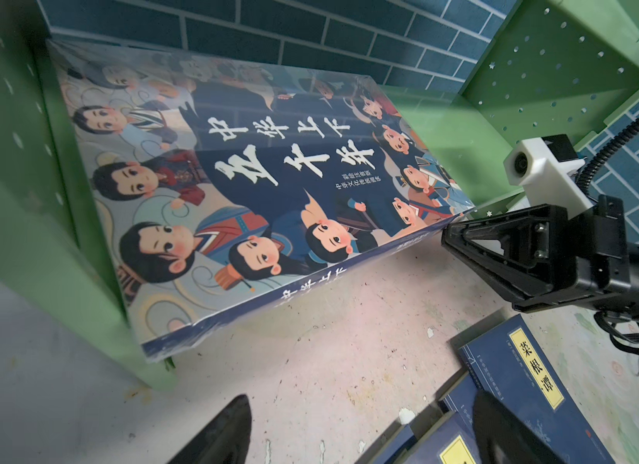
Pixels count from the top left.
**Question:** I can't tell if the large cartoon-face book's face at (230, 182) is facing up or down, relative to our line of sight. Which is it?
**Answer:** up

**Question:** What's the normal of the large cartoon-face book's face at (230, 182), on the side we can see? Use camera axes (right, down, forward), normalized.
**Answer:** [0.26, -0.59, -0.76]

